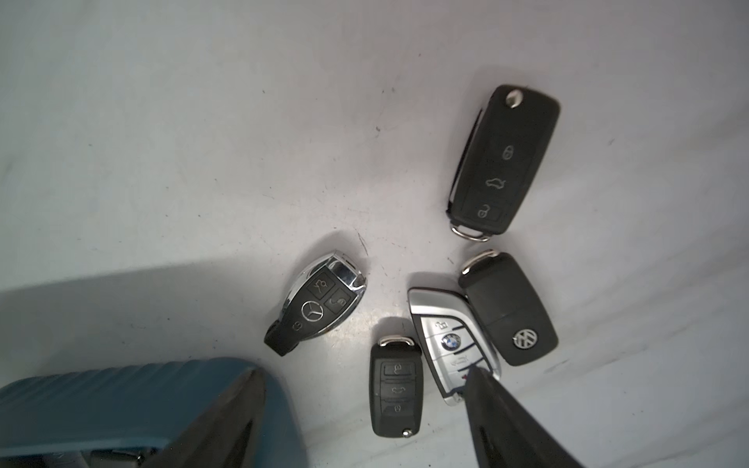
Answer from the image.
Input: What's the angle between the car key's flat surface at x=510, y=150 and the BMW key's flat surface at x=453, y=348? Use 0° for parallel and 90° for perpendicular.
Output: 1°
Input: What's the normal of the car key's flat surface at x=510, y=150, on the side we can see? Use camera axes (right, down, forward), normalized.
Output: [-0.05, 0.28, -0.96]
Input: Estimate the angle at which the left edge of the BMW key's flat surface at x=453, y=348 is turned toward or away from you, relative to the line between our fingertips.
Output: away by 5°
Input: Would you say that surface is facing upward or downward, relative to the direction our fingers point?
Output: up
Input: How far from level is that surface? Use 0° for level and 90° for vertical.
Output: 3°
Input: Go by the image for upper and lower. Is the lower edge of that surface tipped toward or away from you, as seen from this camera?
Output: away
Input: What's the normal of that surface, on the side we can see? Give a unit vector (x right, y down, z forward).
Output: [-0.06, 0.26, -0.96]
